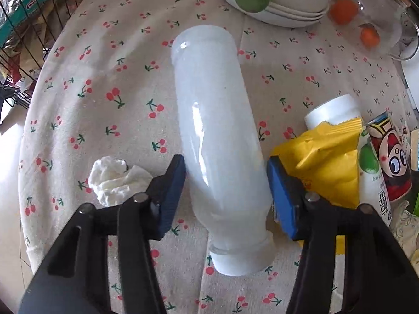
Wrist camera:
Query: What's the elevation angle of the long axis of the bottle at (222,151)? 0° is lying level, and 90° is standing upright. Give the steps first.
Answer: Ends: upper (202,24); lower (245,275)
Axis, lower to upper (right, down, forward): x=-0.15, y=-0.98, z=0.09
Up: x=0.17, y=-0.18, z=-0.97
Result: 4°
